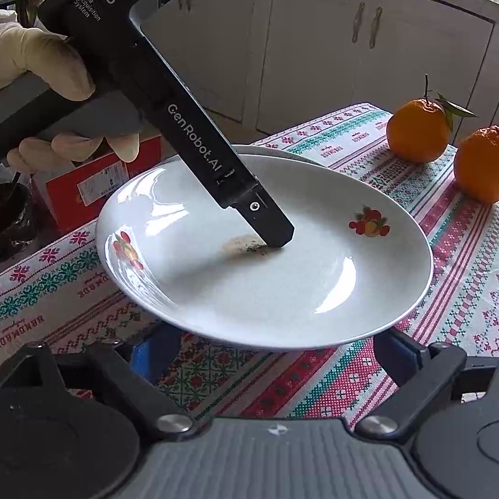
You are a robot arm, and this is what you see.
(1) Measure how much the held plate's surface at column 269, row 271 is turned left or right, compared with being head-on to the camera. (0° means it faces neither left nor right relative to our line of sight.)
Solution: Right by 5°.
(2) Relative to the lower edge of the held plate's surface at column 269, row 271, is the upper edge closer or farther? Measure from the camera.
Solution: Farther.
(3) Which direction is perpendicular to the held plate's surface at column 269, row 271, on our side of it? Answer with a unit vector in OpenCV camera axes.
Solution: [0.03, -0.74, -0.68]
